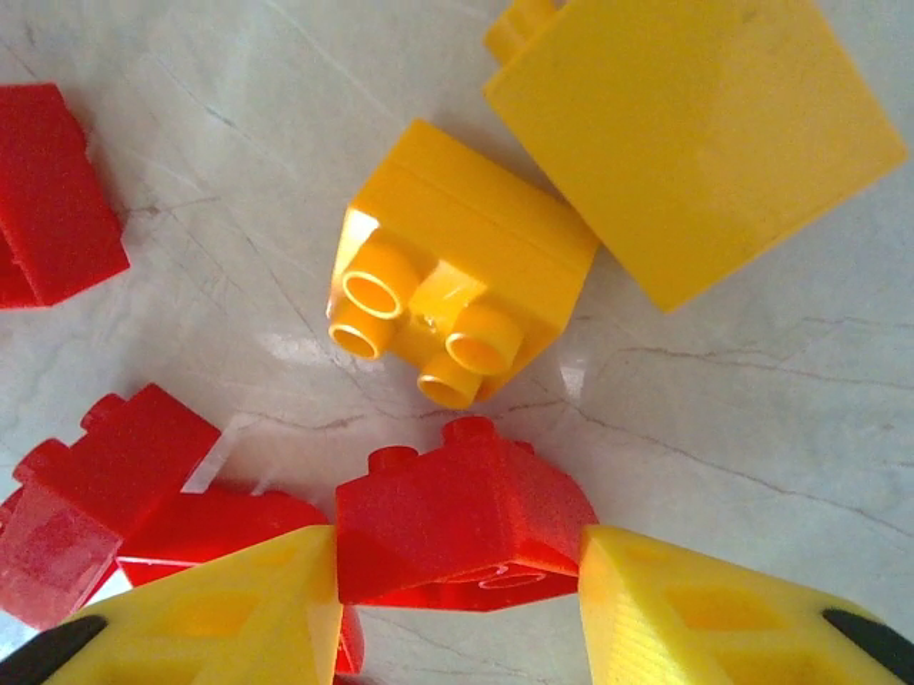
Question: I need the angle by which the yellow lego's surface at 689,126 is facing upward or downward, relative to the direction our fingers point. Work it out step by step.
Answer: Normal (right, down, forward): (-0.19, 0.45, -0.88)
Fingers: (-0.01, -0.44, 0.90)
Result: 1° down

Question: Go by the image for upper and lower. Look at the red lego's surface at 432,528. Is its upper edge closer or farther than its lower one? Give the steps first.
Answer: Normal (right, down, forward): (-0.35, -0.53, -0.77)
Result: farther

